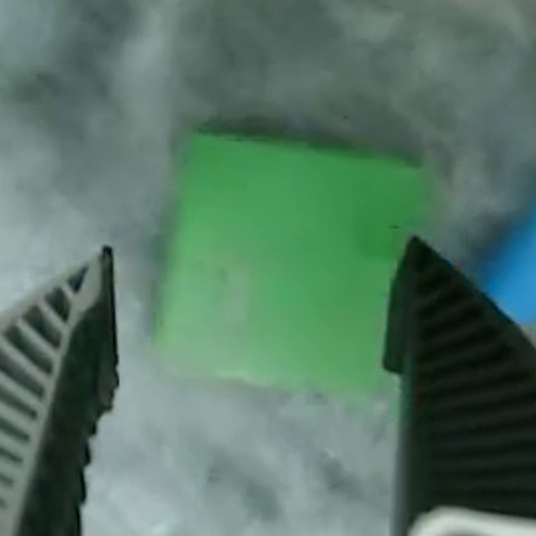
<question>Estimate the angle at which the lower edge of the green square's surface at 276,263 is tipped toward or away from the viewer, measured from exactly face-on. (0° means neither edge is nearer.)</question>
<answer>24 degrees away</answer>
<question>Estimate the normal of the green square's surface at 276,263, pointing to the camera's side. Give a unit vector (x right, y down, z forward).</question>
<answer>(0.04, 0.41, -0.91)</answer>
